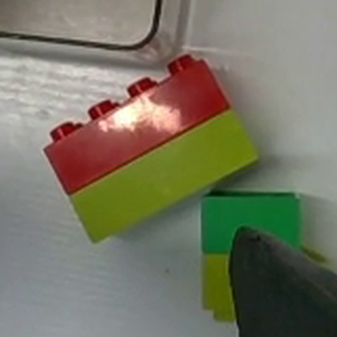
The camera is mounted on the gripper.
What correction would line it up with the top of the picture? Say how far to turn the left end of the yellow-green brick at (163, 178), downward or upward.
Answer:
Turn it 29 deg upward.
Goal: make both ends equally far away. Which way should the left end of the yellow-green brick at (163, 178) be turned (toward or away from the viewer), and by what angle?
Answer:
Turn it 8 deg toward the viewer.
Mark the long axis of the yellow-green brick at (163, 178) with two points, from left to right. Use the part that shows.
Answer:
(82, 223) and (246, 132)
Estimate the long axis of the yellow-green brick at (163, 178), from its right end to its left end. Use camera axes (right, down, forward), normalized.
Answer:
(-0.86, 0.49, 0.13)
